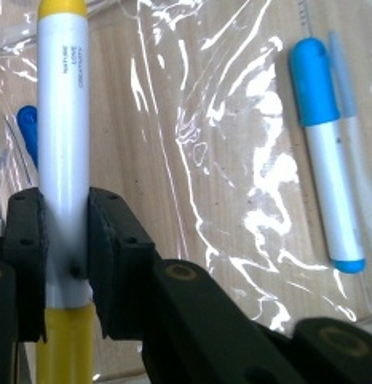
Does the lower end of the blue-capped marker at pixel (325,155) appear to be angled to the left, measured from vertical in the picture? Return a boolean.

False

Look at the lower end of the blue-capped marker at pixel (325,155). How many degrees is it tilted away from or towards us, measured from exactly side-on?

11° away.

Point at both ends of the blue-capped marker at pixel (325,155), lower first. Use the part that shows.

(349,272) and (303,40)

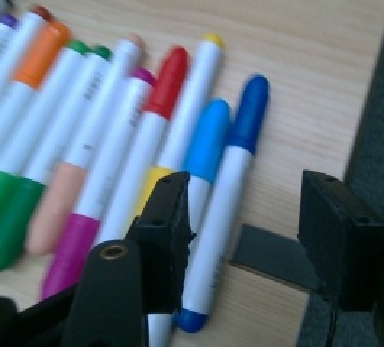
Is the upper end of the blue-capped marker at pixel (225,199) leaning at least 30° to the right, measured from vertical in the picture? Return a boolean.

False

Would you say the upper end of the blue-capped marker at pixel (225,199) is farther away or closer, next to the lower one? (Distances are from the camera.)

Farther away.

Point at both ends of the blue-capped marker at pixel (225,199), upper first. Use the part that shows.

(262,76) and (185,330)

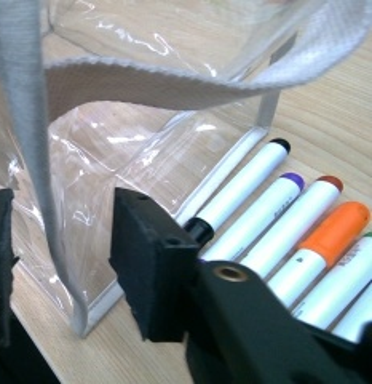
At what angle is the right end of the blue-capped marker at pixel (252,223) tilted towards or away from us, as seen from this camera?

35° away.

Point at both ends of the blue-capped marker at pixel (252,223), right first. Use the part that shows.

(299,176) and (209,265)

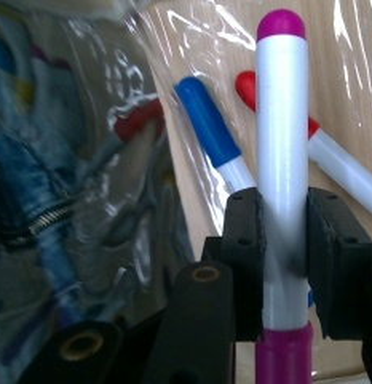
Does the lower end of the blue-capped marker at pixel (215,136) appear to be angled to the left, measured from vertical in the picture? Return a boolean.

False

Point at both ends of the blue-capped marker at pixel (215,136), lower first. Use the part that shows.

(244,191) and (184,79)

